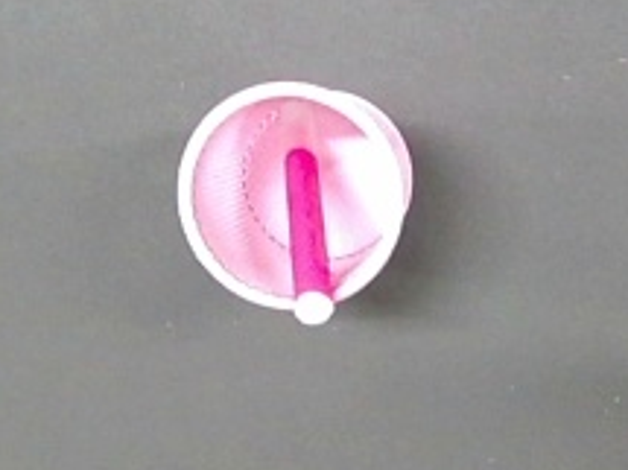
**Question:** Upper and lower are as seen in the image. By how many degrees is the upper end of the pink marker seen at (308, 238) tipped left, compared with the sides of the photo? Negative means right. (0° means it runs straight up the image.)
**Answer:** 5

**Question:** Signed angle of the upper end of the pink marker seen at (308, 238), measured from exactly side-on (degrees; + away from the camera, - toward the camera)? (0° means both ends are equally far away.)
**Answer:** 49

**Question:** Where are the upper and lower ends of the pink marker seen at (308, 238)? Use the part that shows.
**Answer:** (300, 149) and (316, 325)

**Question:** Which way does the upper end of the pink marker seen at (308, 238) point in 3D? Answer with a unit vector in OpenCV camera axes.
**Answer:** x=-0.06, y=-0.66, z=0.75

